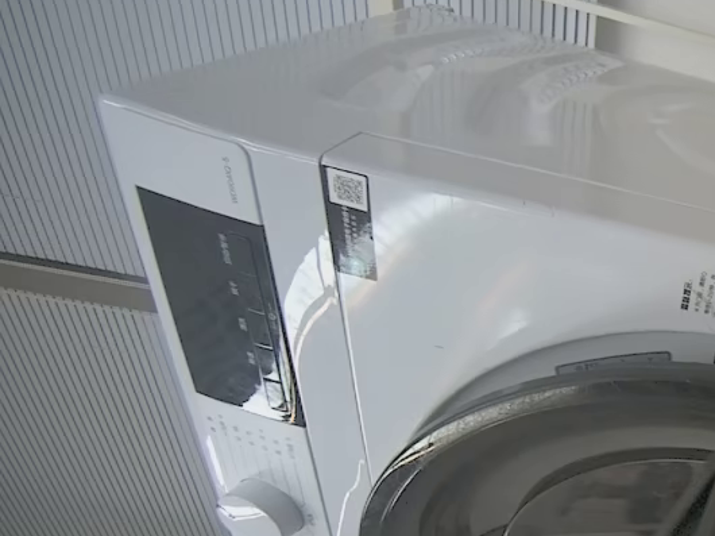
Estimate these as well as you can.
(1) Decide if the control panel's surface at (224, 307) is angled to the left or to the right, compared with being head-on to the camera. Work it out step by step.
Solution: Normal (right, down, forward): (-0.57, 0.38, -0.73)
Result: left
